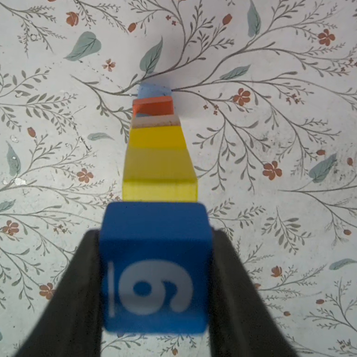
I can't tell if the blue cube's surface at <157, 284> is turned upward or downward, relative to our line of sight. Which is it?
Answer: downward
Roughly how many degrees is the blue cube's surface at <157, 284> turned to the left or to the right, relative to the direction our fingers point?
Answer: 1° to the left
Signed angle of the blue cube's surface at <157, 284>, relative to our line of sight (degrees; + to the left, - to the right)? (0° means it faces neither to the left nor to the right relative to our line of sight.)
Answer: 0
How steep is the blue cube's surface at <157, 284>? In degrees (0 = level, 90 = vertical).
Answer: 3°
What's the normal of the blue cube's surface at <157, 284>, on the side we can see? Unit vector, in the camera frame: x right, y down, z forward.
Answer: x=0.05, y=0.50, z=-0.87
